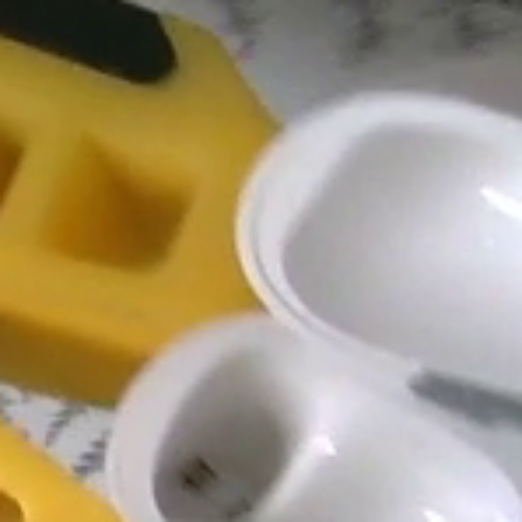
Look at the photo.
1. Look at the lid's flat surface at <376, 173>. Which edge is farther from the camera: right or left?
the left edge
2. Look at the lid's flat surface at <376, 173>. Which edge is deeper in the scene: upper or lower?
the lower edge
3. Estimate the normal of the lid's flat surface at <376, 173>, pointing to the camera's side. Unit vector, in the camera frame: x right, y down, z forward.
[-0.38, 0.54, -0.75]
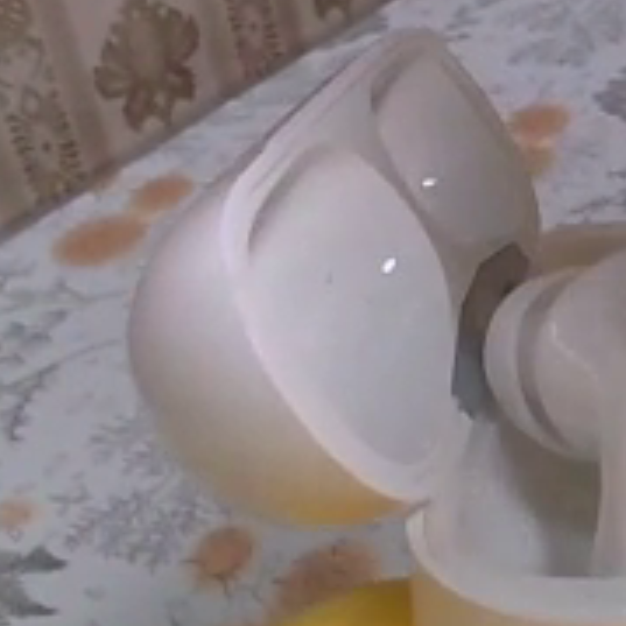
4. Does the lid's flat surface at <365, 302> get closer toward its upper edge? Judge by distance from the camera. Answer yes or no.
no
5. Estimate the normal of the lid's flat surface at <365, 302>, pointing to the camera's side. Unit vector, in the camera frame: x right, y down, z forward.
[0.76, -0.49, -0.43]
